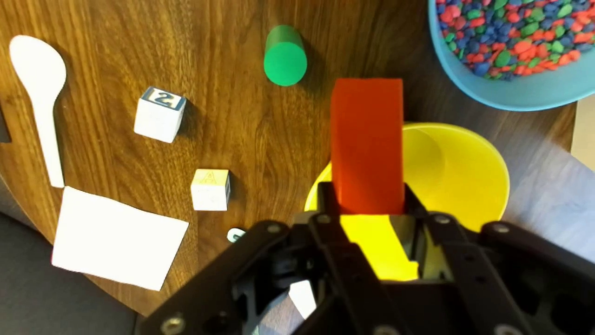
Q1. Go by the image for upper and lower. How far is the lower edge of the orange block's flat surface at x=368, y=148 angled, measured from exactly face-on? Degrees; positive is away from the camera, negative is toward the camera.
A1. -5

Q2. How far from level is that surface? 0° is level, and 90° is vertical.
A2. 36°

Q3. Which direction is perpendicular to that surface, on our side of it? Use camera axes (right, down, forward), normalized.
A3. [-0.10, -0.03, -0.99]

